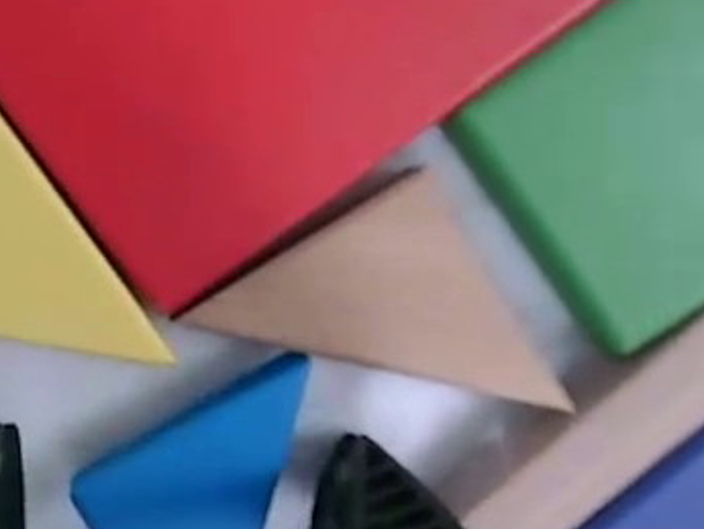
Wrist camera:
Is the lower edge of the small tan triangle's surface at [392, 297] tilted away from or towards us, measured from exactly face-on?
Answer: Away.
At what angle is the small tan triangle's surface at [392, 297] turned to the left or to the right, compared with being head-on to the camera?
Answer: Right by 15 deg.
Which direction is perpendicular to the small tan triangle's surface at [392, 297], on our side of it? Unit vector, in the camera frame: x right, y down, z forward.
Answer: (0.21, 0.20, -0.96)
